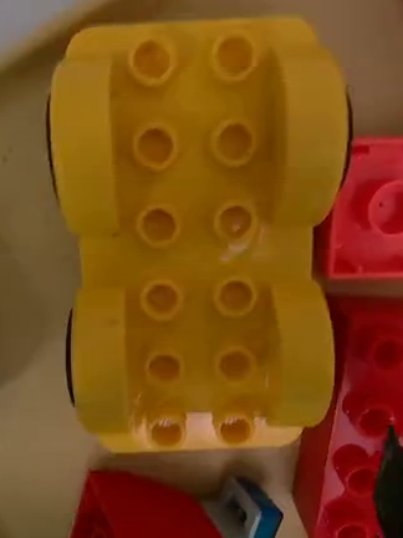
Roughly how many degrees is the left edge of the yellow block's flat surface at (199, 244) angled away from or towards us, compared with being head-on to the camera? 4 deg towards us
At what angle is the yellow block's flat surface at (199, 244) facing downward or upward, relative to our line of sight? 7 deg downward
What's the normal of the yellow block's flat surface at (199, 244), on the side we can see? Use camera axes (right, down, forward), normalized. x=0.08, y=0.16, z=-0.98
